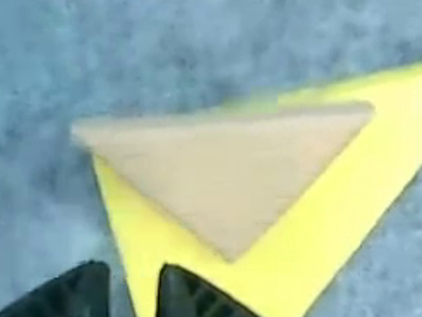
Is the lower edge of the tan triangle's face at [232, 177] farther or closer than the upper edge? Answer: farther
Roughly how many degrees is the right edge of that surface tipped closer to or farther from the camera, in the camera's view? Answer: 3° farther
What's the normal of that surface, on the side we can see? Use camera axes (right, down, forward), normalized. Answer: x=0.02, y=0.42, z=-0.91
